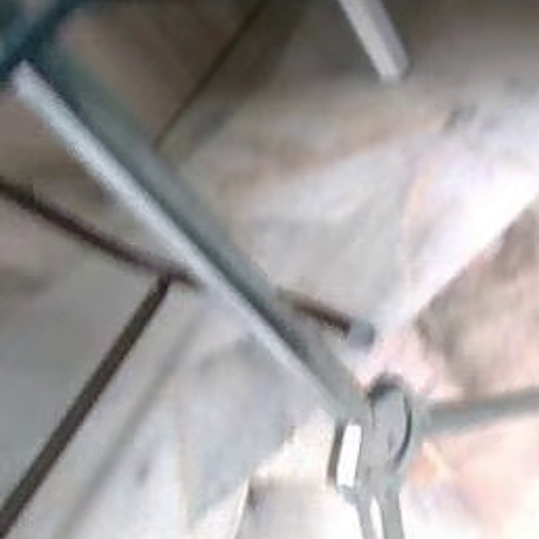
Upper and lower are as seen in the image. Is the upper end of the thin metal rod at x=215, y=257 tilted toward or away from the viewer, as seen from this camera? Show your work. Ends: upper x=34, y=58; lower x=363, y=420
Axis, lower to upper (right, down, forward): [-0.51, -0.67, -0.54]
Result: toward
